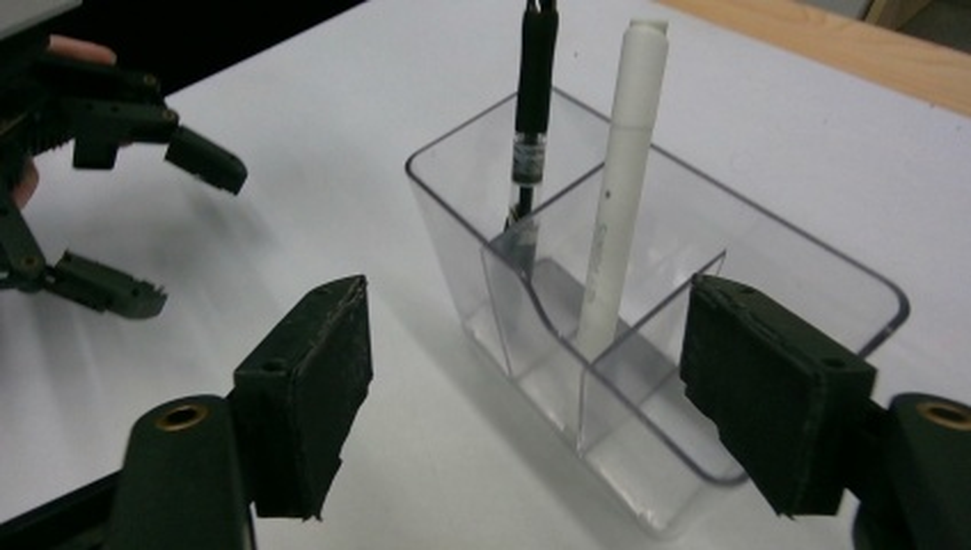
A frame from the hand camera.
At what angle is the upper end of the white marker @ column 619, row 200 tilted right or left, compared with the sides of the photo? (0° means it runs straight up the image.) right by 9°
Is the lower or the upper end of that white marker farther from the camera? the lower end
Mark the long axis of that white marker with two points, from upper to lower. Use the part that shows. column 647, row 21 and column 593, row 361
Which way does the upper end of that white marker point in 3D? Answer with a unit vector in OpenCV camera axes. [0.03, -0.89, -0.46]
